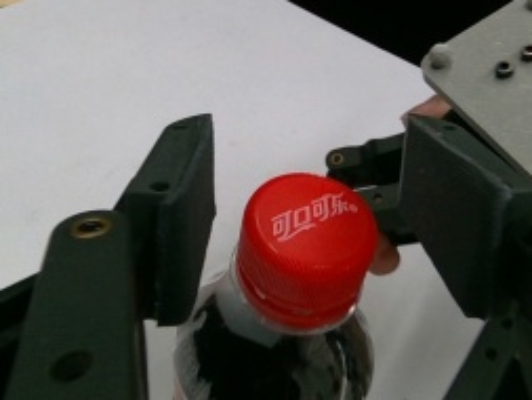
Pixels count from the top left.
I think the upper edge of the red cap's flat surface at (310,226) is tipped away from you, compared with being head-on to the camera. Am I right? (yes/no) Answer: yes
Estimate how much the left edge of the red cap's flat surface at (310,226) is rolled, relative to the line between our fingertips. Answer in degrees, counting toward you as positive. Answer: 7
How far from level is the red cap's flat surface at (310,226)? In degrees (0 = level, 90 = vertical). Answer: 5 degrees
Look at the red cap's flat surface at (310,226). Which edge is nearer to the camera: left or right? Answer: left
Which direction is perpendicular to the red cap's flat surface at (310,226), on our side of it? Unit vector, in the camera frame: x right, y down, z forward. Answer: x=0.11, y=-0.61, z=-0.78
